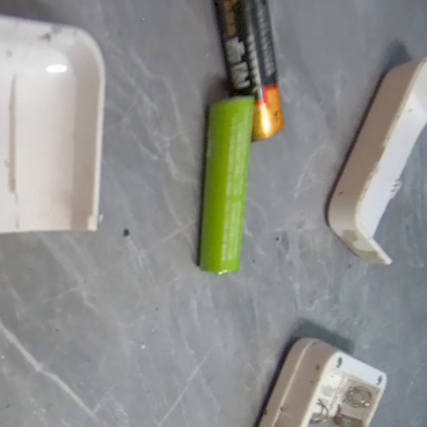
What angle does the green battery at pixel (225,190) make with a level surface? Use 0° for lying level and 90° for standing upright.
1°

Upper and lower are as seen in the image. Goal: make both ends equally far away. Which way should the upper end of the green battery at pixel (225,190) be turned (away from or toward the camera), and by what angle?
turn it 5° away from the camera

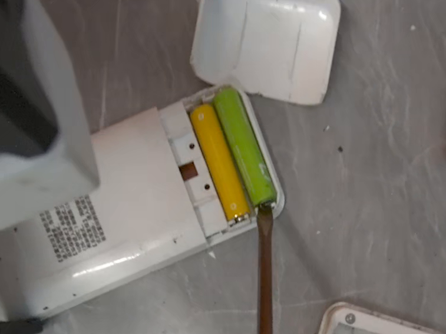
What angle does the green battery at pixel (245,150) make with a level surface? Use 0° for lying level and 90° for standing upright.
1°

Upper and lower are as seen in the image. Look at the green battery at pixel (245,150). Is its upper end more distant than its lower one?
yes

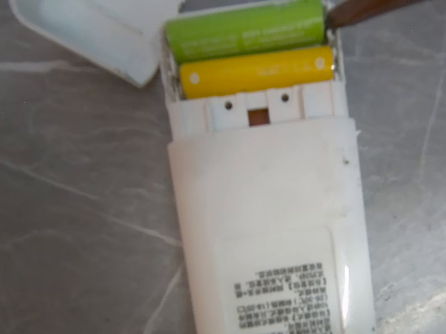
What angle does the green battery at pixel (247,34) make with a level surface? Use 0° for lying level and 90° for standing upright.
1°

